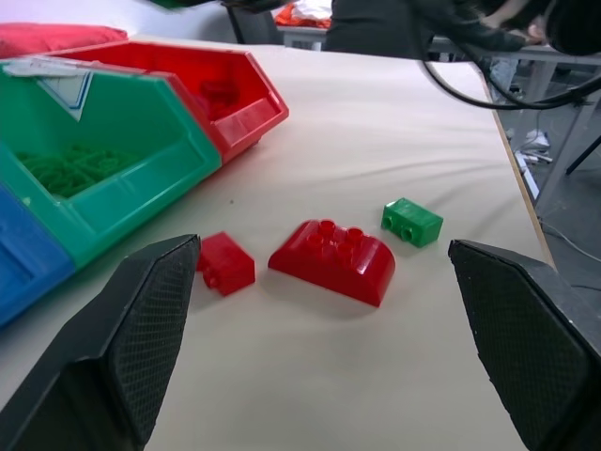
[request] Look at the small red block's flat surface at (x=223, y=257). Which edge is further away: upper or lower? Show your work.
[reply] Normal (right, down, forward): x=-0.01, y=-0.80, z=-0.60
Result: upper
